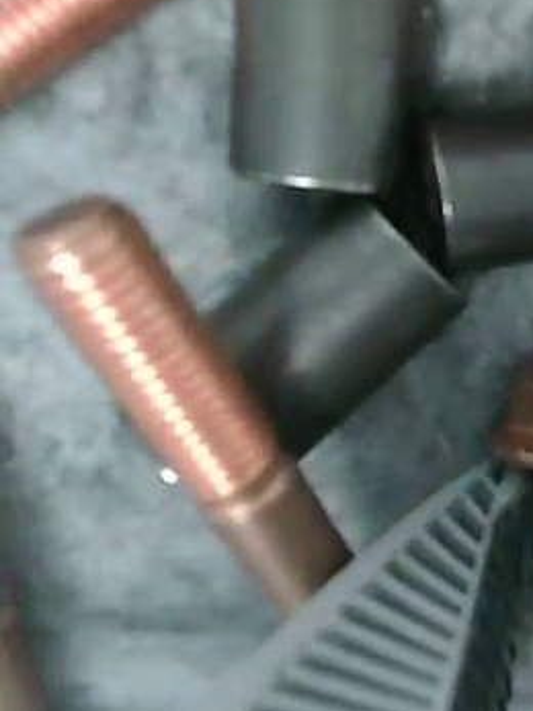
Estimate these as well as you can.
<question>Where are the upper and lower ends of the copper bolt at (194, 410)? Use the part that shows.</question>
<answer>(58, 209) and (319, 593)</answer>
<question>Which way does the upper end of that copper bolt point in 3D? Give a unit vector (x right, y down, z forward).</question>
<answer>[-0.44, -0.80, -0.40]</answer>
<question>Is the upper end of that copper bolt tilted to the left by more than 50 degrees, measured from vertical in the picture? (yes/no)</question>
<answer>No</answer>
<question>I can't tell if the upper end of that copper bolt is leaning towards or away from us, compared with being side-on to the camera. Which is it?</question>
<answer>Towards</answer>
